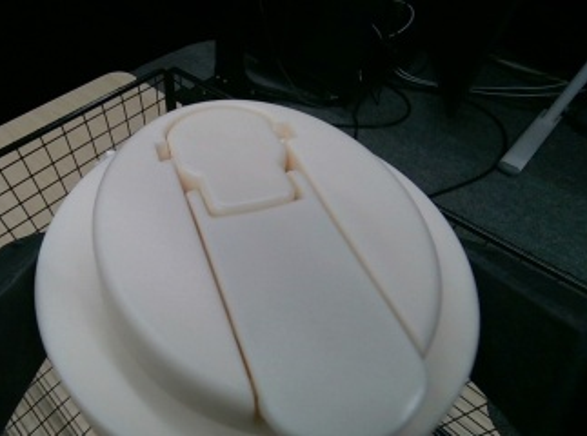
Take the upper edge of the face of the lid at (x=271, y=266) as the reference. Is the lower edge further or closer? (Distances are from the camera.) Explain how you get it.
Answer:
Normal (right, down, forward): x=0.22, y=-0.59, z=-0.78
Result: Closer
